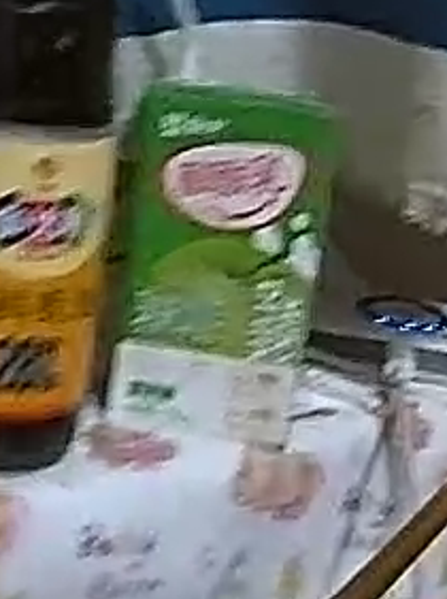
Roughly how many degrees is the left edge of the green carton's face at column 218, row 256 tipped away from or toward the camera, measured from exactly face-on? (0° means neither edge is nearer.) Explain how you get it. Normal (right, down, forward): (-0.03, 0.24, -0.97)
Result: away by 2°
